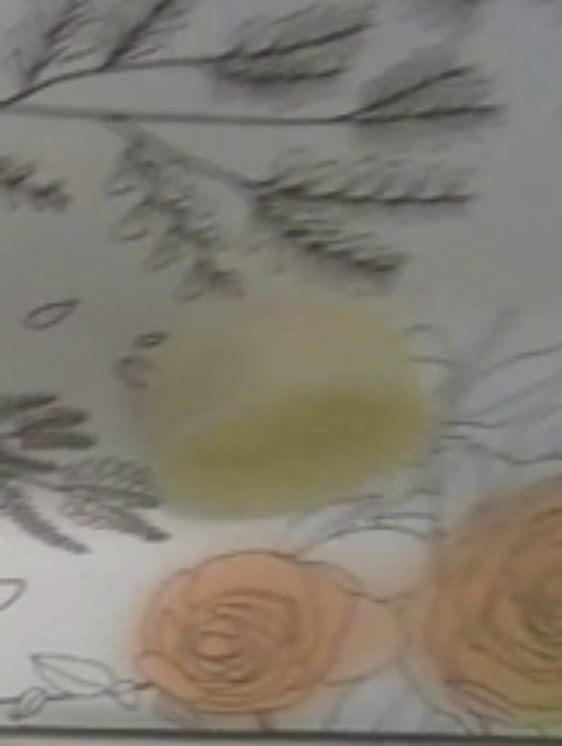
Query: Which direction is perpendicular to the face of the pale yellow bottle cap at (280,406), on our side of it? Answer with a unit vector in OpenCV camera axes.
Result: [0.23, 0.36, -0.90]
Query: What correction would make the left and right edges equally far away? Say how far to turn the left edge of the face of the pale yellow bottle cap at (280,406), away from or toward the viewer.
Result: turn it away from the viewer by 15 deg
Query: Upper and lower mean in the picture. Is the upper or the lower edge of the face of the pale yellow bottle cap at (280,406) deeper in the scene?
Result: lower
